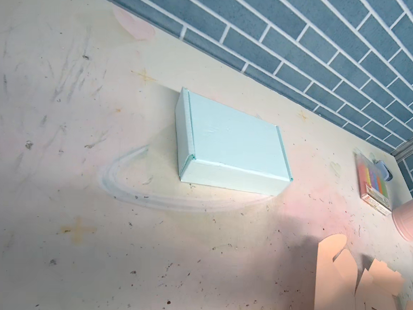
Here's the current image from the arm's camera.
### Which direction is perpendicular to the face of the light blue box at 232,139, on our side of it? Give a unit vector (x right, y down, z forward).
[0.38, -0.58, -0.72]

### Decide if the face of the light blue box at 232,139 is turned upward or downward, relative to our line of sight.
Up

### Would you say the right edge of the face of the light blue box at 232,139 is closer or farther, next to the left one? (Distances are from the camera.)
Farther

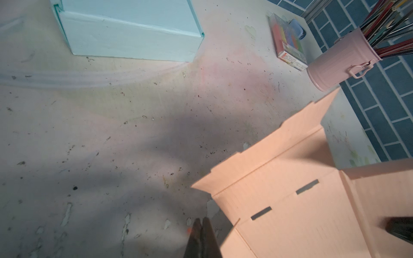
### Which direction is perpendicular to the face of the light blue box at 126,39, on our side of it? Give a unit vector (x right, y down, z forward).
[0.36, 0.89, -0.27]

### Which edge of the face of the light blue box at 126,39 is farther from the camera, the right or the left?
Right

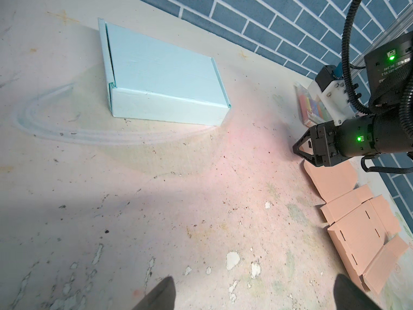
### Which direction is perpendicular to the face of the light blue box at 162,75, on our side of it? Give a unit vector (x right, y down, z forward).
[0.34, -0.52, -0.78]

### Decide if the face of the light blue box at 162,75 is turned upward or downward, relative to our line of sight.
Up

